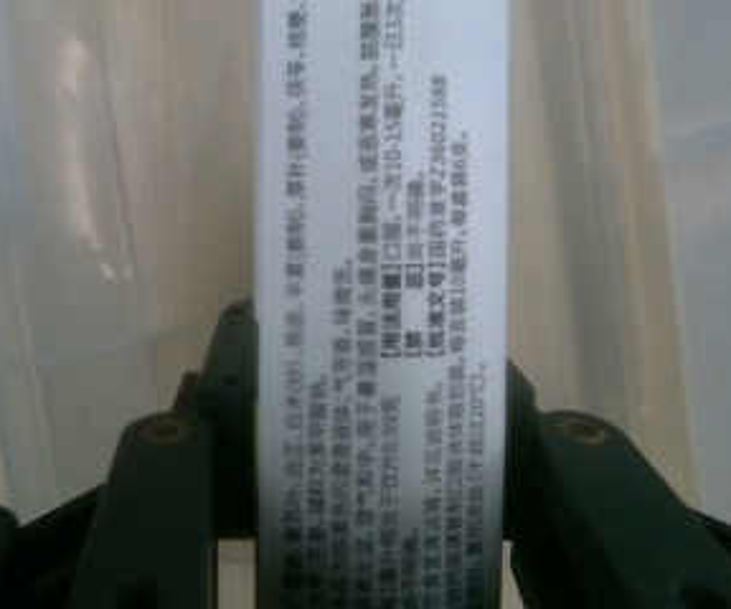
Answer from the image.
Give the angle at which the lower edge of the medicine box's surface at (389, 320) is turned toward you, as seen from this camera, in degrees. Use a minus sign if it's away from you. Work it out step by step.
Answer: Normal (right, down, forward): [0.21, 0.06, -0.98]
Result: -5
